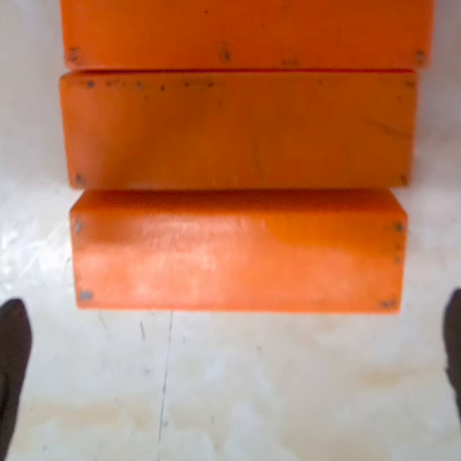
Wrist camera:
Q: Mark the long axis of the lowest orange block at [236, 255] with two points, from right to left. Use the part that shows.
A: [412, 259] and [64, 251]
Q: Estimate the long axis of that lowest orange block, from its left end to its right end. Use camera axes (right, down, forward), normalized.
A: [1.00, 0.02, 0.00]
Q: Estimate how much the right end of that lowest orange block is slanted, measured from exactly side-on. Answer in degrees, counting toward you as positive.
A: -1
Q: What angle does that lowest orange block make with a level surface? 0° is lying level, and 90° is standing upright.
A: 1 deg.
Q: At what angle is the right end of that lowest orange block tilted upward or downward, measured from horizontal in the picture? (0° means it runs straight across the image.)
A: 1 deg down.
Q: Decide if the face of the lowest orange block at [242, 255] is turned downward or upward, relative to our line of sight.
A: Down.
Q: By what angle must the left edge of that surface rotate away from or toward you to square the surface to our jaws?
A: Turn it 1 deg toward me.
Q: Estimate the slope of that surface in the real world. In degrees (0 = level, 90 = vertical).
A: 1 deg.
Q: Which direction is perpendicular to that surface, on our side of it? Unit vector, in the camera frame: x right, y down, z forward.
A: [-0.01, 0.46, -0.89]
